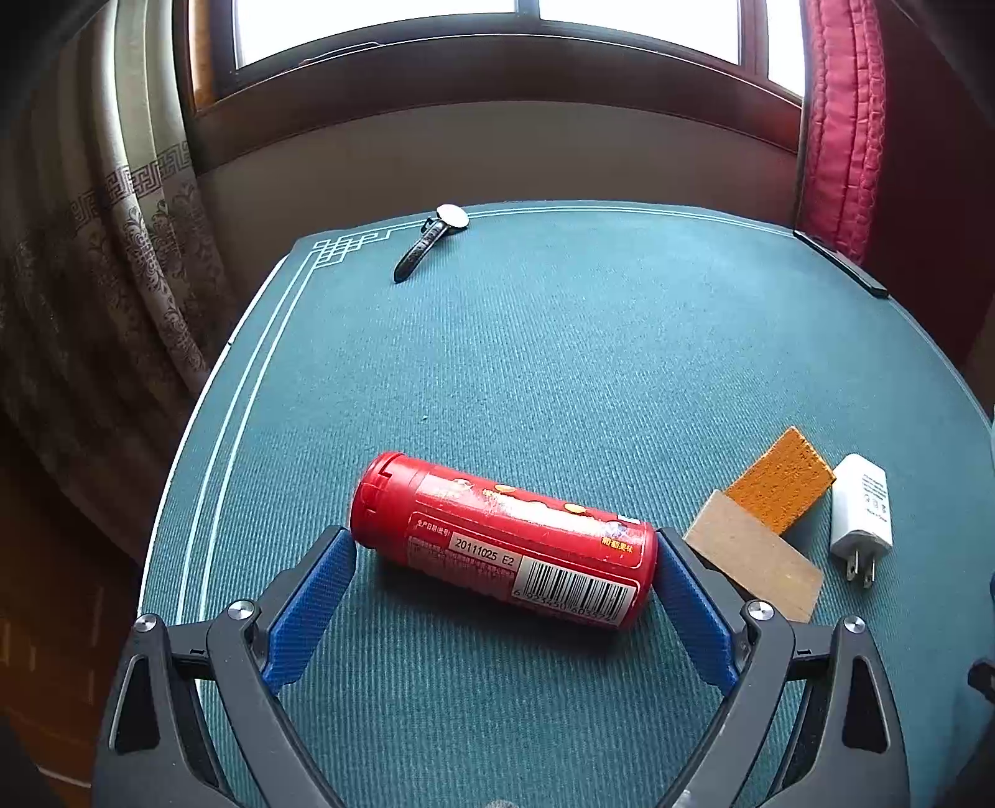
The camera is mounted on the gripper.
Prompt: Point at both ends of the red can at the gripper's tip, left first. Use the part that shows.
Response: (357,487) and (651,585)

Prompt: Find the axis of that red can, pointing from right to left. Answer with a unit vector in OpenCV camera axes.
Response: [-0.94, -0.26, 0.23]

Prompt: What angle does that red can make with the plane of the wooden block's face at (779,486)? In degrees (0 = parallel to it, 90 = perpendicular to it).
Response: 32°.

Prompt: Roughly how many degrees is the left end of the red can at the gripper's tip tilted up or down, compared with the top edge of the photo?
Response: 18° up.

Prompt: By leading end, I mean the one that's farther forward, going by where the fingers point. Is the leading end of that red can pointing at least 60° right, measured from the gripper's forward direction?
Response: Nope.

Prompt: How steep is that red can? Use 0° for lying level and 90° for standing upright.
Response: 3°.

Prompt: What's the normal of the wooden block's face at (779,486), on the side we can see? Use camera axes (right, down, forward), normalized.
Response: [-0.67, -0.26, -0.69]

